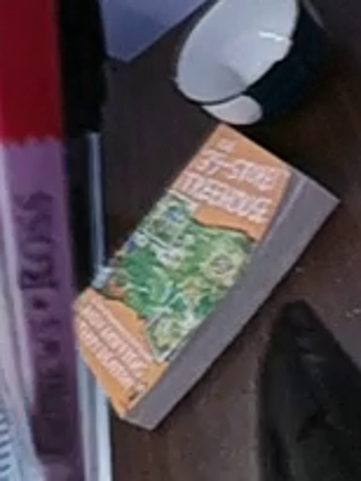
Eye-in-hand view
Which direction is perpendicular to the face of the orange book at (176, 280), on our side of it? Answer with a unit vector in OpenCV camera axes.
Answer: [-0.67, -0.44, -0.60]
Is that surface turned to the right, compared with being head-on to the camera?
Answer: no
